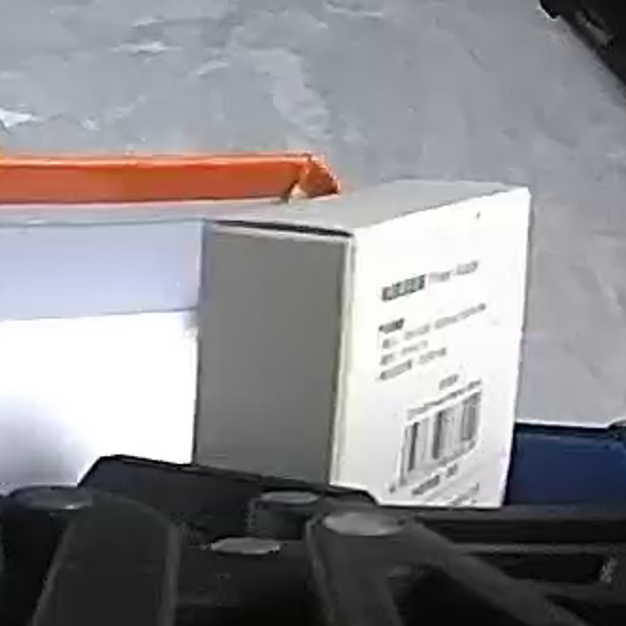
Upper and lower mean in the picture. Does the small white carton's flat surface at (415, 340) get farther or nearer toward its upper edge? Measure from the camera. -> Nearer
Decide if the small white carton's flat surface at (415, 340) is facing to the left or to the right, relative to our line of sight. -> To the right
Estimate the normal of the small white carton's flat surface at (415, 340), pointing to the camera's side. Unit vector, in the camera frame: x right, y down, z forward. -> (0.82, 0.15, -0.55)
